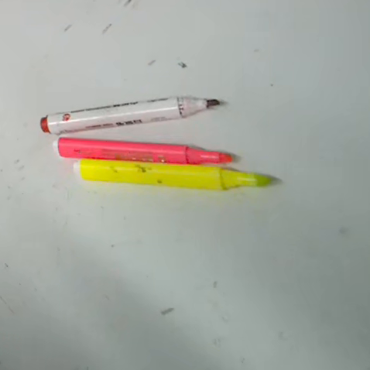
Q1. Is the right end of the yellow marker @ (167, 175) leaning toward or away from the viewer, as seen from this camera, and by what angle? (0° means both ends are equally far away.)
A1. Toward the viewer by 11°.

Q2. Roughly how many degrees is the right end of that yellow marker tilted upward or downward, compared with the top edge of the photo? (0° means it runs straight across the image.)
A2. Downward by 4°.

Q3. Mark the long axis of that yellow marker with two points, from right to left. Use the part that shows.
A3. (271, 182) and (79, 169)

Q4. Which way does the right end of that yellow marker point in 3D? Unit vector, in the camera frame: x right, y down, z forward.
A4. x=0.99, y=0.01, z=-0.17

